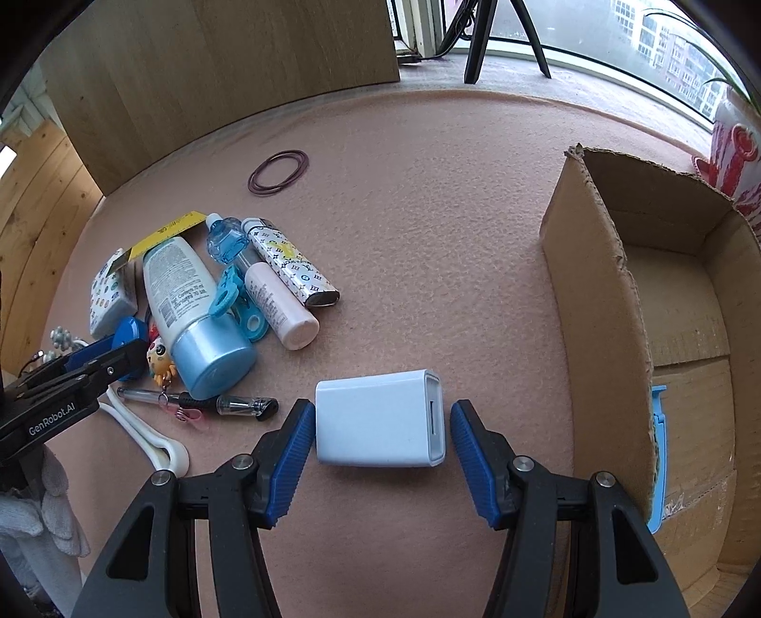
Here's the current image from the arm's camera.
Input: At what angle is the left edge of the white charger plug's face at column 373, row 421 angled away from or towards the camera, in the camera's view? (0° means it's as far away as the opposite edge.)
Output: 21 deg away.
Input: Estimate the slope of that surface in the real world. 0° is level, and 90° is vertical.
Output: 11 deg.
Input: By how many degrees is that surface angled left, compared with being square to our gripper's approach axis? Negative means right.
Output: 22
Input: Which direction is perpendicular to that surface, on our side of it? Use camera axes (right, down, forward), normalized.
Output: (-0.33, -0.32, -0.89)
